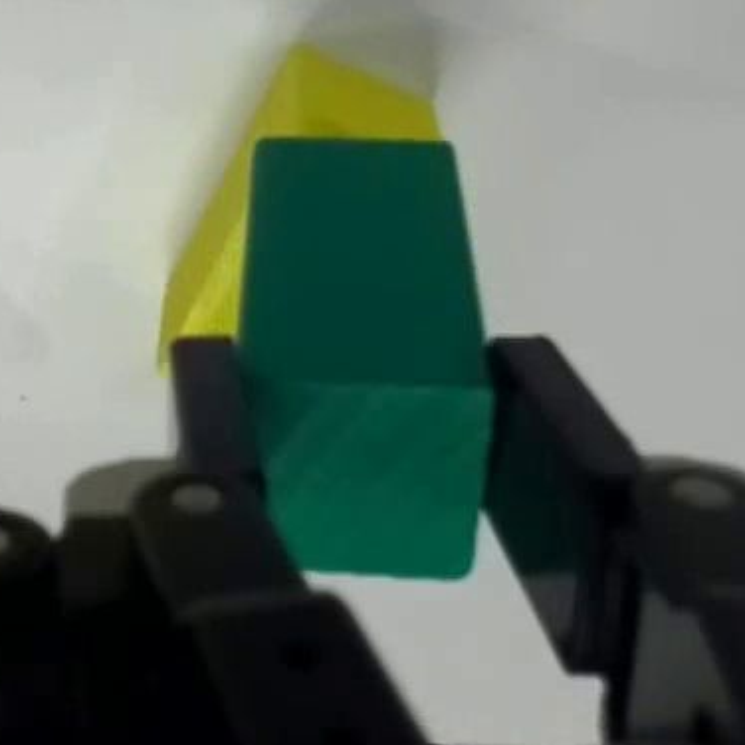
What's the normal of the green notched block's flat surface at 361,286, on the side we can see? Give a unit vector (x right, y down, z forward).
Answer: (0.05, -0.79, -0.61)
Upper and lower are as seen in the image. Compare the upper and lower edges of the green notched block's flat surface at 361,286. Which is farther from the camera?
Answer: the upper edge
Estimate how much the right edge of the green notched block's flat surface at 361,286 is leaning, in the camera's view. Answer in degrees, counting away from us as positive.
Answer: 4
